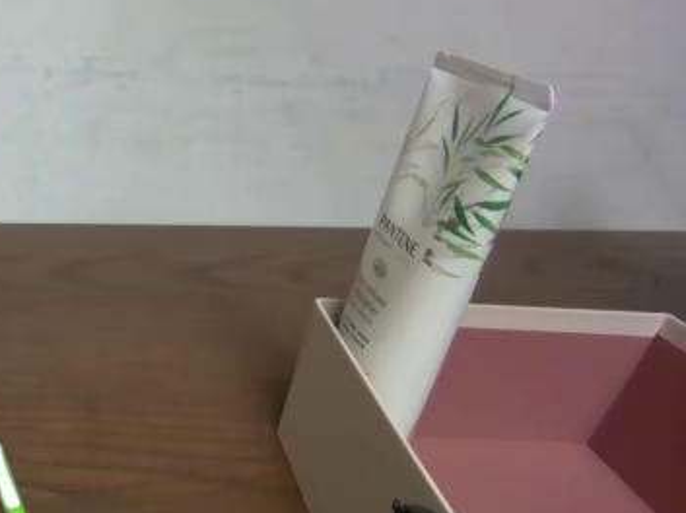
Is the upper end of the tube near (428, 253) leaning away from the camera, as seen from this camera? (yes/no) no
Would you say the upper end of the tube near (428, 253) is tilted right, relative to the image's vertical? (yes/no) yes
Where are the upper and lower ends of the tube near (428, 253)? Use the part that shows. (489, 56) and (374, 427)
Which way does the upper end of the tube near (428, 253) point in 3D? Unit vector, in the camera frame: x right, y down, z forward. x=0.19, y=-0.92, z=-0.33
